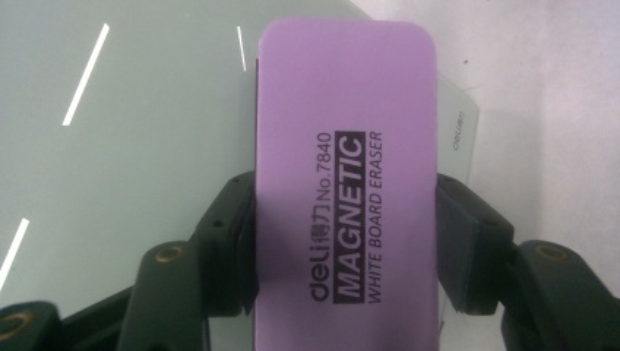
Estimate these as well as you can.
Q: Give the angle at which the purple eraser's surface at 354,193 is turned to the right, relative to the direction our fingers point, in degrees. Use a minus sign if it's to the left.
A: 2
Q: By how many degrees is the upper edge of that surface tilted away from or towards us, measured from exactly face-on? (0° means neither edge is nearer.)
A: away by 2 deg
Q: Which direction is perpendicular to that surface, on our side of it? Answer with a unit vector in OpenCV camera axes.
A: x=0.04, y=-0.10, z=-0.99
